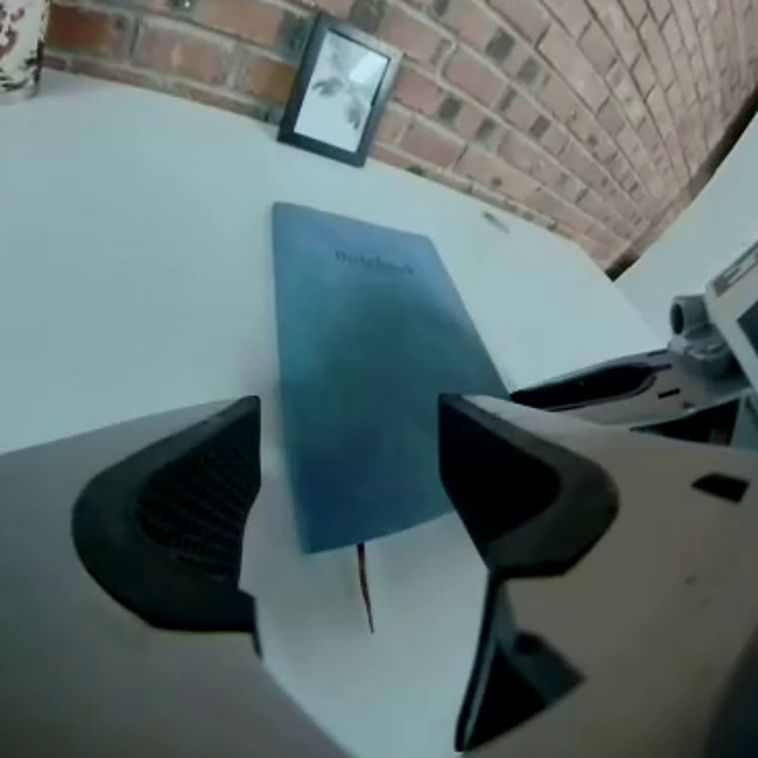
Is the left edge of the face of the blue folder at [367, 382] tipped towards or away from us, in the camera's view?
Towards
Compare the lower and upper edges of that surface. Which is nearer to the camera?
Lower
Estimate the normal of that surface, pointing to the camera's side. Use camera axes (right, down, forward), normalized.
[0.47, -0.41, -0.78]
